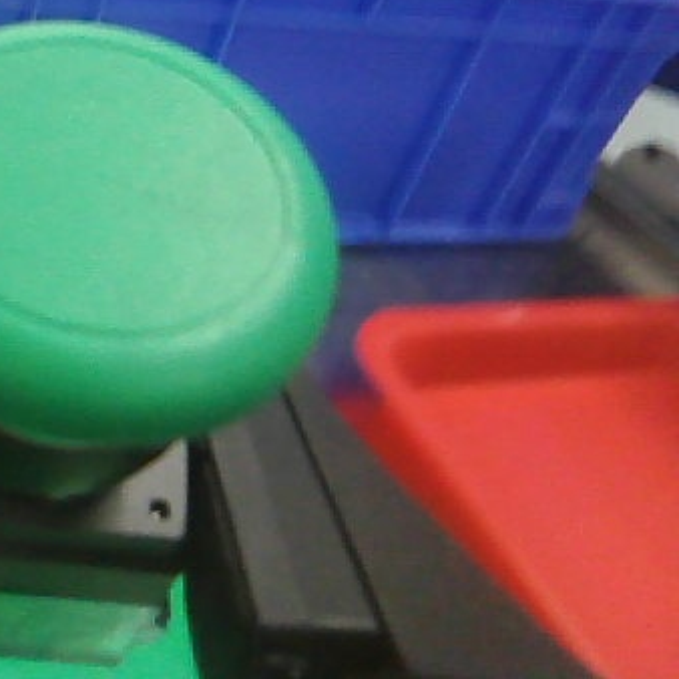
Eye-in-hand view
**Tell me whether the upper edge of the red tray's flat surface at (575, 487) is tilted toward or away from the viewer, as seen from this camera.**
Away.

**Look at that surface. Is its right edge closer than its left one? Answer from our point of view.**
No.

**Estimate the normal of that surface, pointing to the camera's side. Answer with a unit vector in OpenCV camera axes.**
(0.37, -0.71, -0.60)

